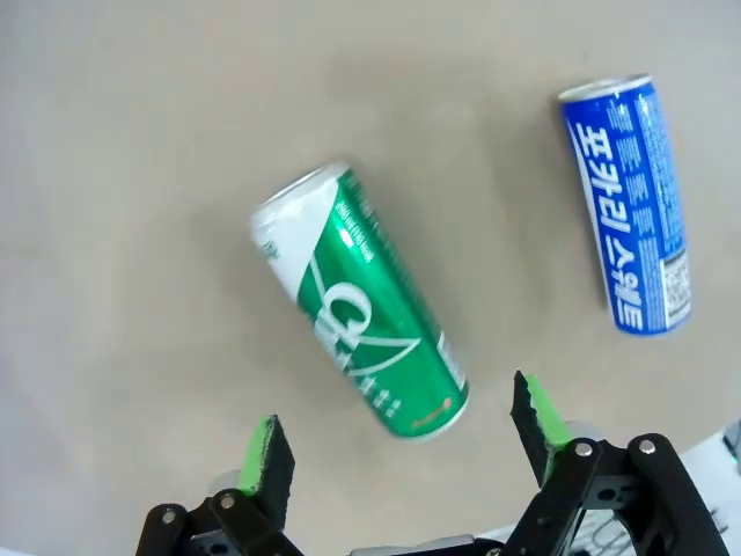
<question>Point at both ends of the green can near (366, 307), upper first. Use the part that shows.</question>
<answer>(292, 182) and (440, 432)</answer>
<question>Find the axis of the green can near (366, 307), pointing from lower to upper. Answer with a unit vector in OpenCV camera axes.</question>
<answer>(-0.47, -0.83, -0.30)</answer>
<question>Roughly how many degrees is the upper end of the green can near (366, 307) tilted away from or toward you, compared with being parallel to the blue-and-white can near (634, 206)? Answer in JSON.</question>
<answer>{"direction": "none", "degrees": 0}</answer>
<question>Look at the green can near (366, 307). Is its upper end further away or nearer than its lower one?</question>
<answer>nearer</answer>
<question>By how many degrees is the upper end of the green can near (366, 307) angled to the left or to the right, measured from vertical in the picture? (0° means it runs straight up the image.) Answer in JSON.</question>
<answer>{"direction": "left", "degrees": 31}</answer>
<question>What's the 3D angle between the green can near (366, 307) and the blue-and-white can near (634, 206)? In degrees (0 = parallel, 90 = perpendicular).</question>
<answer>4°</answer>
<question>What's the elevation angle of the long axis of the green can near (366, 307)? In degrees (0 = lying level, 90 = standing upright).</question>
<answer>0°</answer>
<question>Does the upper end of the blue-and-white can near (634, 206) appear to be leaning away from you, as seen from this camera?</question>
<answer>no</answer>
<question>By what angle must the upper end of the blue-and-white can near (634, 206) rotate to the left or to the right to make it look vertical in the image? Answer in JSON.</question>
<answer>{"turn": "right", "degrees": 13}</answer>
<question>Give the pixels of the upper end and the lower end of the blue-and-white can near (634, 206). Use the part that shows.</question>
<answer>(597, 80) and (655, 335)</answer>
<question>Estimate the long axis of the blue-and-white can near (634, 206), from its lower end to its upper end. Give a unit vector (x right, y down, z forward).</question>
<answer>(-0.41, -0.86, -0.29)</answer>
